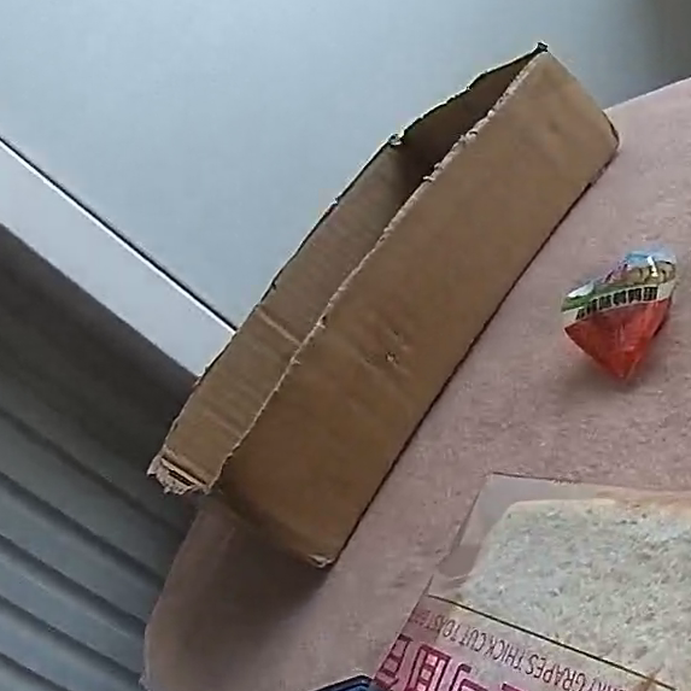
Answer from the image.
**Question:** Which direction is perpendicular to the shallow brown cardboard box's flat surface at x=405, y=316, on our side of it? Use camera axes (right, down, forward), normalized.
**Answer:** [0.47, 0.04, -0.88]

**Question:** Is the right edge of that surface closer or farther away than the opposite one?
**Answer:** farther away

